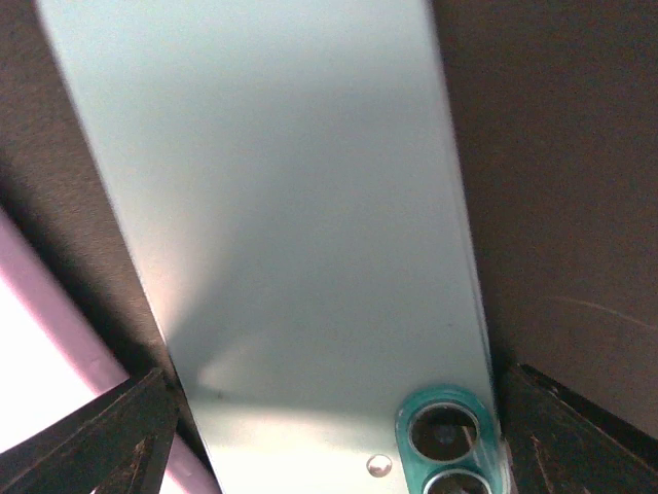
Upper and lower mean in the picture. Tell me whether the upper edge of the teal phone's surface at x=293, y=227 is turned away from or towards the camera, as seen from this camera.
towards the camera
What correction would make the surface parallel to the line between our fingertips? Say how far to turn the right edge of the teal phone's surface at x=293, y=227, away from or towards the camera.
turn it away from the camera by 1 degree
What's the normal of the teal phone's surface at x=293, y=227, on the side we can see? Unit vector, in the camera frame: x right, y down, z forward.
[-0.04, 0.24, -0.97]
